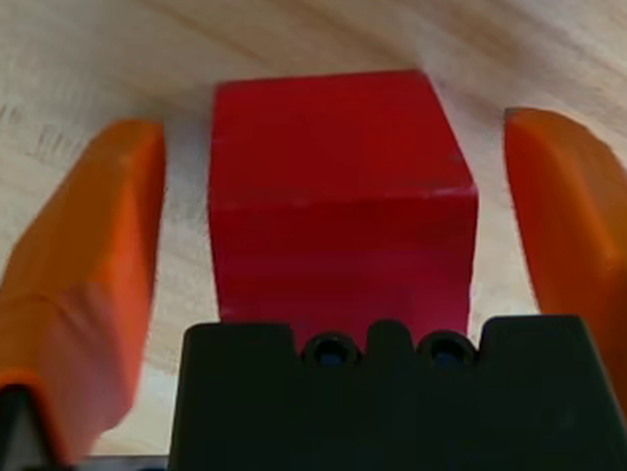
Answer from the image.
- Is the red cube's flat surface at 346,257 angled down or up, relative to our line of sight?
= Down.
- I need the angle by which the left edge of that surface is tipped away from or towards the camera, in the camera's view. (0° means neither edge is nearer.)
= Towards by 8 degrees.
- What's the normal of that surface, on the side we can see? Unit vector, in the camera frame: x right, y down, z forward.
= x=0.08, y=0.55, z=-0.83
